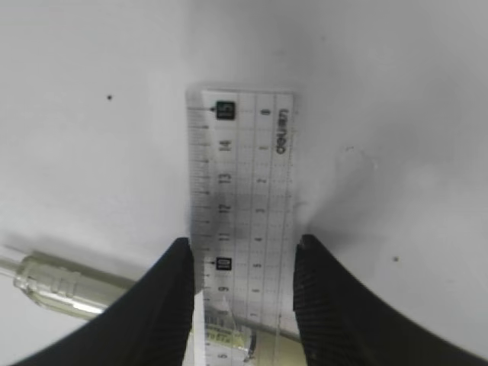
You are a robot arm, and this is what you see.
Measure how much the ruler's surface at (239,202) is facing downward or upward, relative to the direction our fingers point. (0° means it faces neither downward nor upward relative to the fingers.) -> Down by 7°
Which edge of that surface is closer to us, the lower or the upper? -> Upper
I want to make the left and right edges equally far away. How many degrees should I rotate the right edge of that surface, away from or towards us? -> Turn it away from us by 4°
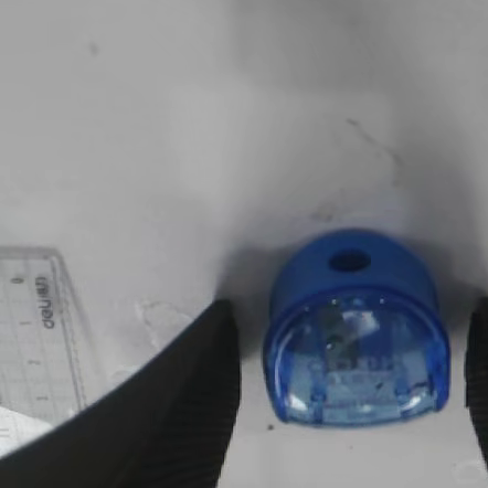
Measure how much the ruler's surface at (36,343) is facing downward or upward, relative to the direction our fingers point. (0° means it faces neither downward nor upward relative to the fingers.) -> Down by 3°
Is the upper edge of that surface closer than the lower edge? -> Yes
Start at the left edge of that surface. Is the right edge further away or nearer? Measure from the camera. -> Nearer
